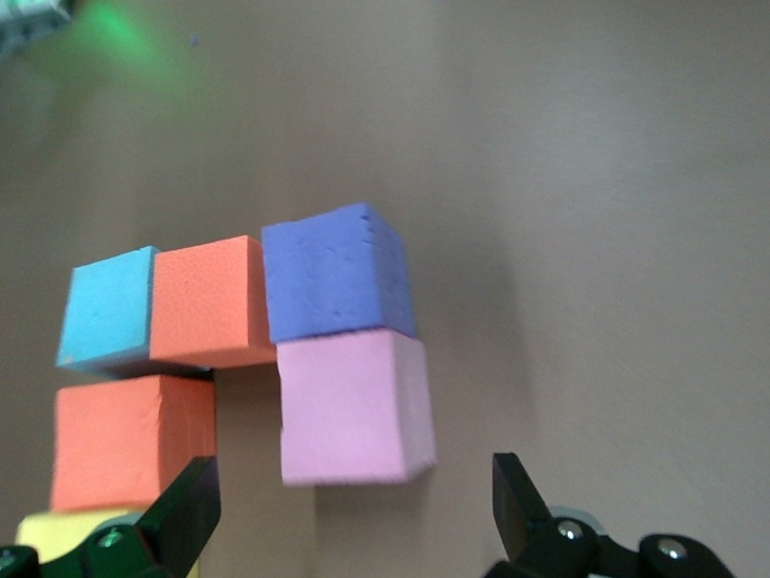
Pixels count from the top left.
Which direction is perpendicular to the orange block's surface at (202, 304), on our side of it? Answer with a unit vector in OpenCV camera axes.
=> (-0.31, -0.22, -0.93)
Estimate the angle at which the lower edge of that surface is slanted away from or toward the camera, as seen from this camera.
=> Toward the camera by 14 deg
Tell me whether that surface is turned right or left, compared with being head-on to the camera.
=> Left
